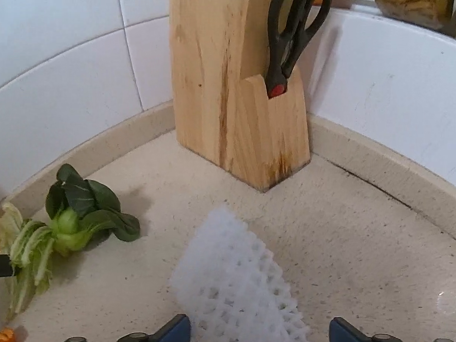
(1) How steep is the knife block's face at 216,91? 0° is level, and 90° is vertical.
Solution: 90 degrees.
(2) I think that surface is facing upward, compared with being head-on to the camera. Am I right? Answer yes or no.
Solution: No.
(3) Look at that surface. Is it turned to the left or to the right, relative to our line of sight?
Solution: Left.
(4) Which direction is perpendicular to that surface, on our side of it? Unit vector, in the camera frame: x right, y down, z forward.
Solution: (-0.75, 0.45, -0.49)
